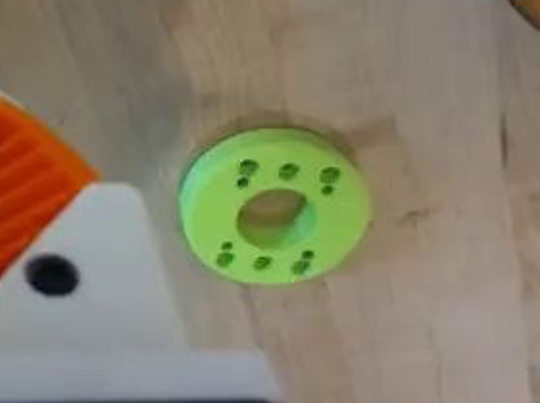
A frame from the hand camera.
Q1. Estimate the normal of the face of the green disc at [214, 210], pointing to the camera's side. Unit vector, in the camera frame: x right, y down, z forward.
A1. [0.21, 0.56, -0.80]

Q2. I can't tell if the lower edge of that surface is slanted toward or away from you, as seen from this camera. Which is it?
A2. away

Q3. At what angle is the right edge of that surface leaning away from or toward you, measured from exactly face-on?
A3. 11° away

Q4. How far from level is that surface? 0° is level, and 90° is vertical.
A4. 1°

